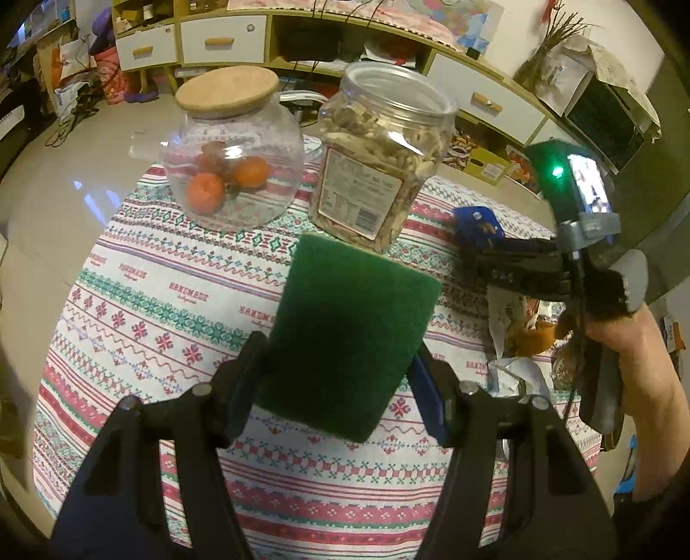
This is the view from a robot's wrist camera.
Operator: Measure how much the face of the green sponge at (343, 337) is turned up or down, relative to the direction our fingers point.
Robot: Up by 12 deg.
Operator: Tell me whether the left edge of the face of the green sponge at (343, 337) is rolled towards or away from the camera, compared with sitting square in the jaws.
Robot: Away from the camera.
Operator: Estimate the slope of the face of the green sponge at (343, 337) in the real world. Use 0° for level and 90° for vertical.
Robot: 35 deg.
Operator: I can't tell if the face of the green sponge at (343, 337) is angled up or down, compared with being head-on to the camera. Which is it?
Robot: Down.
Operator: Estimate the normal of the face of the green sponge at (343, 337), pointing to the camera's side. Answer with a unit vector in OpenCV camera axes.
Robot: [-0.10, 0.09, -0.99]
